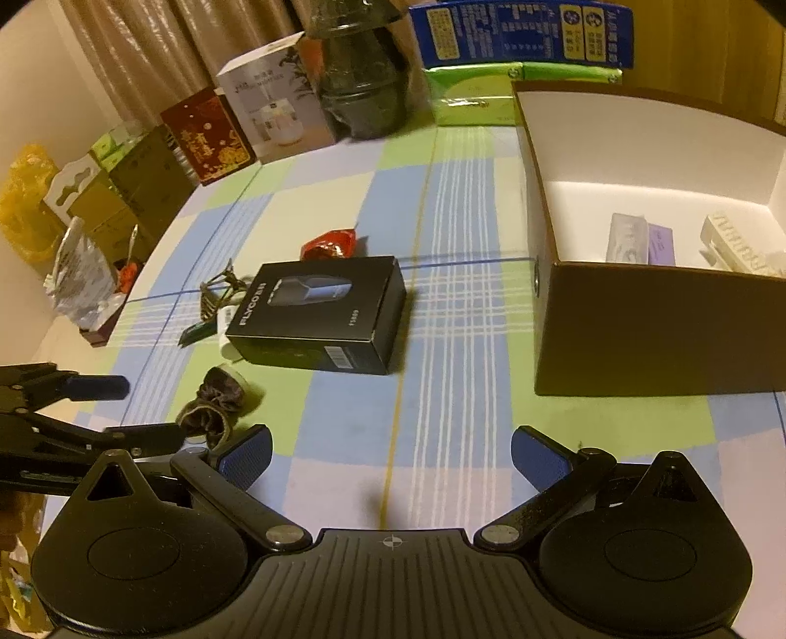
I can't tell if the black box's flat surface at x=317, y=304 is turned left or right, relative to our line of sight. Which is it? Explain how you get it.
Normal (right, down, forward): (-0.24, -0.59, -0.77)
Result: Left
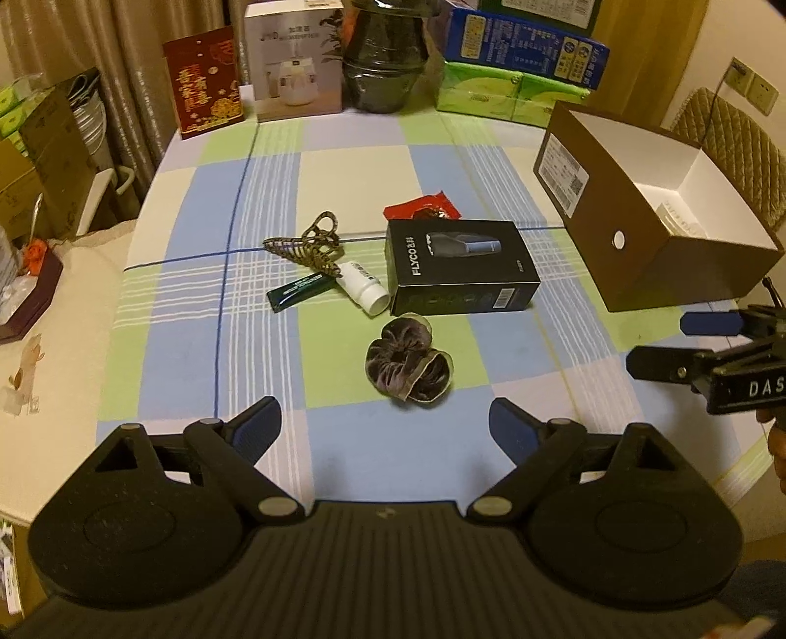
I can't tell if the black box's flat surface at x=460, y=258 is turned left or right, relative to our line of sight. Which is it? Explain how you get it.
Normal (right, down, forward): (0.07, -0.54, -0.84)
Result: Right
